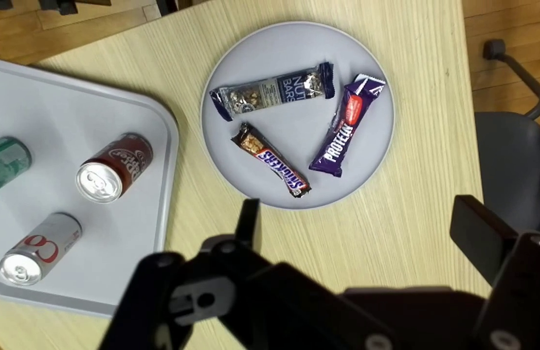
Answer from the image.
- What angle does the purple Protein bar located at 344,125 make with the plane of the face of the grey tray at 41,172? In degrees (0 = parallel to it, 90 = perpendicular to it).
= 1 degree
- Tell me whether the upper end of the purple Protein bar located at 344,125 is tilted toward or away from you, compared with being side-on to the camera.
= toward me
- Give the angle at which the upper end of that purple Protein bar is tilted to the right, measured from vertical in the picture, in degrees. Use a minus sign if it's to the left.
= 26
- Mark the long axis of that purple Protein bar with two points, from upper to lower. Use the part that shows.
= 369,74 and 321,174
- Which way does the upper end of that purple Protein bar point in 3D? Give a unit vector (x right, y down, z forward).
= (0.34, -0.84, -0.43)
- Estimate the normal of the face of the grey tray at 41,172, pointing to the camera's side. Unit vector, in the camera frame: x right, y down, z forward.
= (-0.05, 0.42, -0.91)
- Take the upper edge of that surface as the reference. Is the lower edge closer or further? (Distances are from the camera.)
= further
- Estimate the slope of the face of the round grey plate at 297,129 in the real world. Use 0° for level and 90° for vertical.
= 0 degrees
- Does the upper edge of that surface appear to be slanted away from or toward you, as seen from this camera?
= toward me
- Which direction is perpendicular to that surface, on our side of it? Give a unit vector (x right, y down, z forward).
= (-0.04, 0.43, -0.90)
